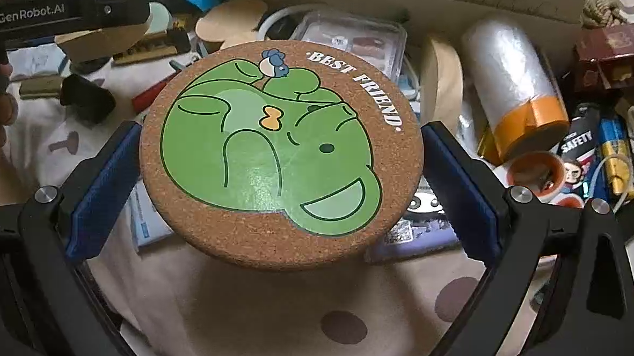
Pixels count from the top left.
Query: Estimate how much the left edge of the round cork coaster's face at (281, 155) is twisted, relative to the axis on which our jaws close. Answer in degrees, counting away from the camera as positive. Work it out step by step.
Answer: Normal (right, down, forward): (0.07, -0.46, -0.89)
Line between the fingertips: (0.99, -0.02, 0.10)
Result: 1
